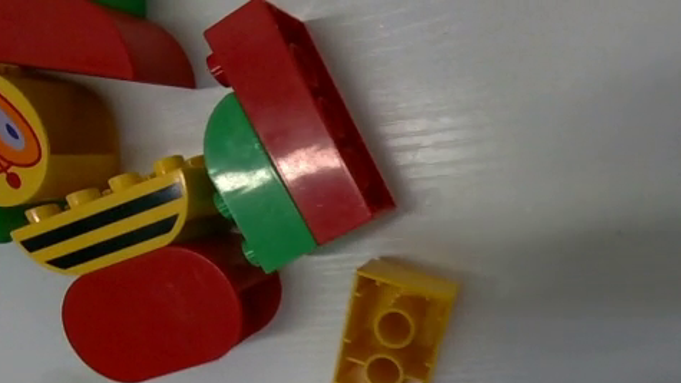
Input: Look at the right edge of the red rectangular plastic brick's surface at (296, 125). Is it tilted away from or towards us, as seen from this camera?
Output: Towards us
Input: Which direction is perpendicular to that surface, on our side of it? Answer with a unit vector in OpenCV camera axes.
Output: [-0.25, 0.03, -0.97]
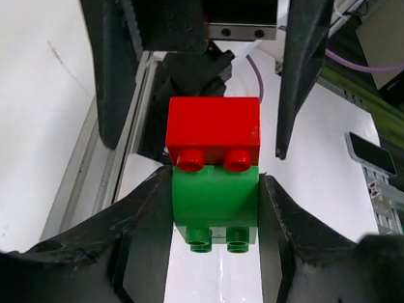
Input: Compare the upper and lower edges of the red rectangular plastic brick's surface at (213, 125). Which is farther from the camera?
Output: The upper edge
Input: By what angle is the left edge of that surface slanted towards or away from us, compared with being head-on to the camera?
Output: 4 degrees away from us
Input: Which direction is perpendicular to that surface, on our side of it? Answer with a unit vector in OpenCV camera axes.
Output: [-0.09, -0.42, -0.90]
